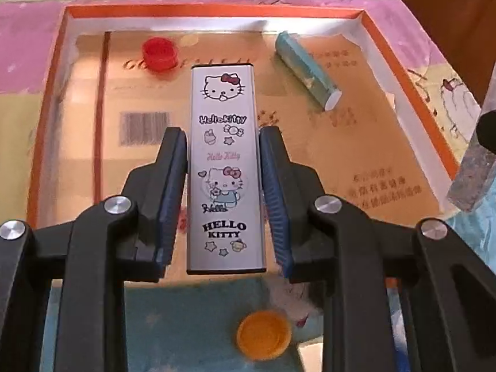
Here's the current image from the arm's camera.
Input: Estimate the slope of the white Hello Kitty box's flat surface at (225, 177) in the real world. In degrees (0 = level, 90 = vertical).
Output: 15°
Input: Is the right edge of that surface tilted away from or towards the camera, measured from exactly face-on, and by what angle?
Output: 1° away
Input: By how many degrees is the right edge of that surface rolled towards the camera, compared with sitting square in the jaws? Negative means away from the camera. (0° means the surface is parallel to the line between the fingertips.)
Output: 0
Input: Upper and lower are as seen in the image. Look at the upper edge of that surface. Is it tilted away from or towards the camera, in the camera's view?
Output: away
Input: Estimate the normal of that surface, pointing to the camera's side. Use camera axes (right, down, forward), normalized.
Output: x=0.07, y=-0.22, z=-0.97
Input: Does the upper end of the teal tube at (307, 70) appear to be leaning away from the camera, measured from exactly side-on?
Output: yes
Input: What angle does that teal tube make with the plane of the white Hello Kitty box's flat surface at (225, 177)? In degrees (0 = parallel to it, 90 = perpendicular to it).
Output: 10°
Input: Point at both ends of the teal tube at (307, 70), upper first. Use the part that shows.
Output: (277, 35) and (336, 105)
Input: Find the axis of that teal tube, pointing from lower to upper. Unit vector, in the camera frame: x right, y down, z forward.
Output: x=-0.46, y=-0.82, z=0.34
